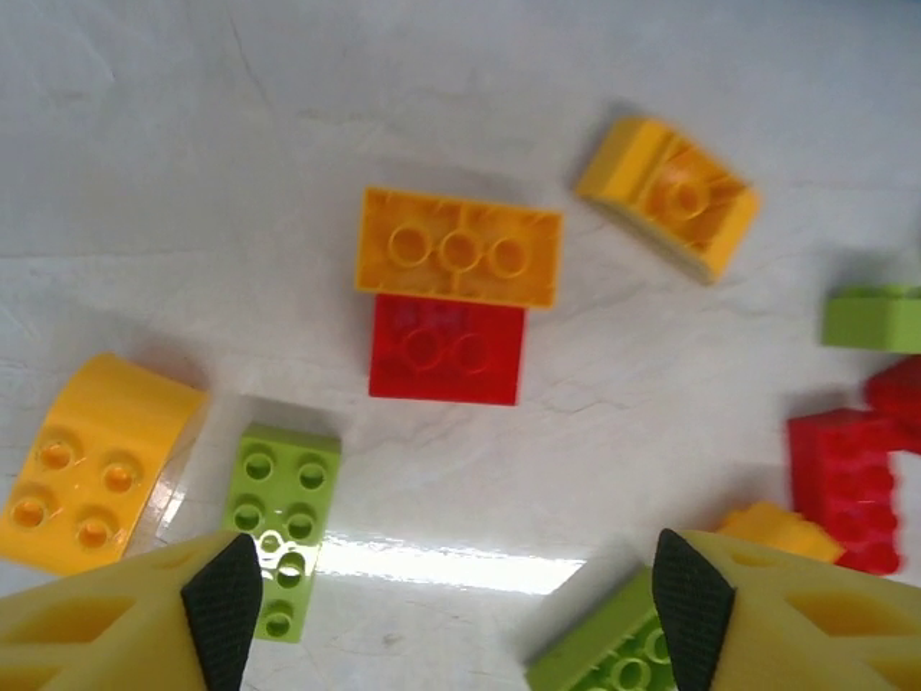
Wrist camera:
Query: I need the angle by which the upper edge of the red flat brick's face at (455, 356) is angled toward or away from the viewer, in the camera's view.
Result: 4° toward the viewer
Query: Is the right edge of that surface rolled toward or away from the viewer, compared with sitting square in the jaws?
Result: Away from the viewer
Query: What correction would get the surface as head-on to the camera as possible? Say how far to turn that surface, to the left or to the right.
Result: Turn it 12° to the left
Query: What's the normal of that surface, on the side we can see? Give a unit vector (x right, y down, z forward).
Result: x=0.22, y=0.05, z=-0.97
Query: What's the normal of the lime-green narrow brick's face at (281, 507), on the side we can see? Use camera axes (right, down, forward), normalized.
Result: x=0.20, y=0.04, z=-0.98
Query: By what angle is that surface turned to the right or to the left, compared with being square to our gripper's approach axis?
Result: 12° to the right
